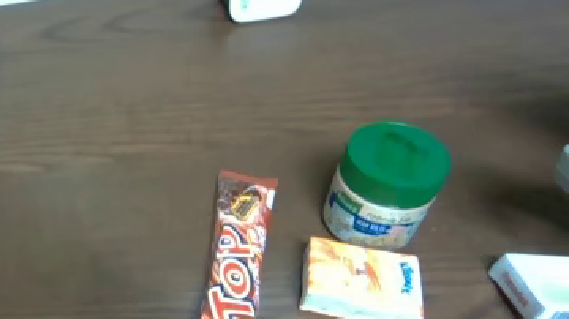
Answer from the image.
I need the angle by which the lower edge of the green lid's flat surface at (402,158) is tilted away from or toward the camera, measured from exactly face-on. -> 42 degrees toward
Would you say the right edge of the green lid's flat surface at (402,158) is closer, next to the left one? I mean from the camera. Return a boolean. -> false
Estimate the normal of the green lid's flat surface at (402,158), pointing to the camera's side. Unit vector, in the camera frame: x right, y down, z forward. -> [0.12, -0.65, -0.75]
